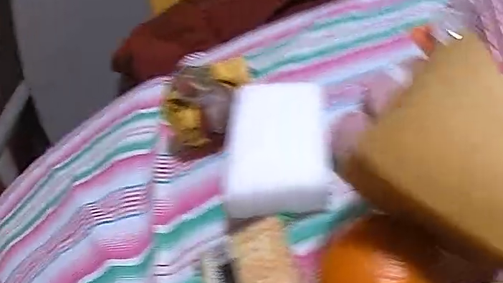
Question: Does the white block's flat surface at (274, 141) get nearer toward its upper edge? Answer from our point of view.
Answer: No

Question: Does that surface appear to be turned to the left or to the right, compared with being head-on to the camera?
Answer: Left

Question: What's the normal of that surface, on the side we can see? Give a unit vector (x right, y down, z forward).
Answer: x=-0.15, y=-0.79, z=-0.60

